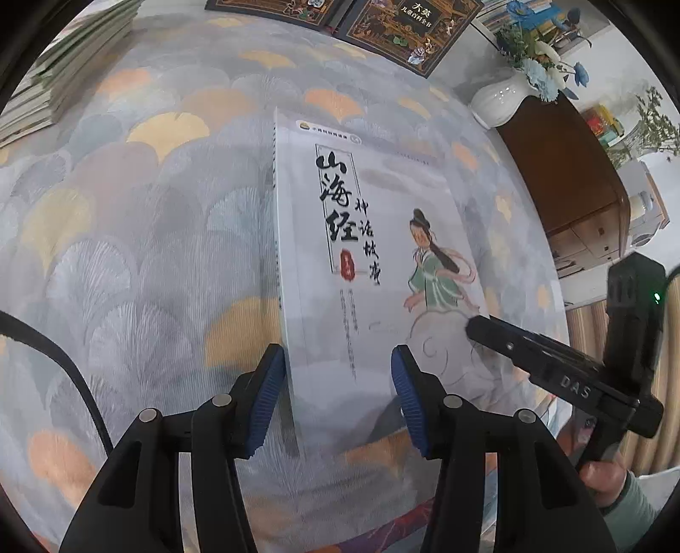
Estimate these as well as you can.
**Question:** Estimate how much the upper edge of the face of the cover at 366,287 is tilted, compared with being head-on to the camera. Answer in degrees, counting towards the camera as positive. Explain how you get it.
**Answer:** Normal (right, down, forward): [0.44, -0.29, -0.85]
Result: -17

